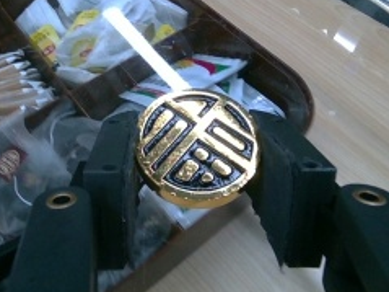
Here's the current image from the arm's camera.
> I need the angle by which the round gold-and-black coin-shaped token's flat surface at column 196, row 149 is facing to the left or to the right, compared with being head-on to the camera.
To the right by 2 deg.
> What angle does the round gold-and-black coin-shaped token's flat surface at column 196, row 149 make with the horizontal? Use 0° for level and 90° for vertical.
3 deg.
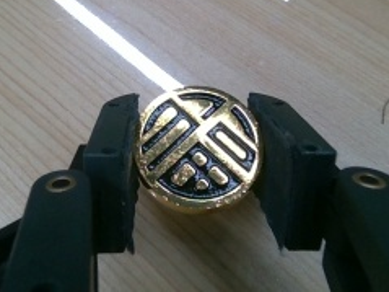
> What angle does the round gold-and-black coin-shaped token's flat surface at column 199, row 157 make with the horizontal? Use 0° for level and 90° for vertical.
2 deg.
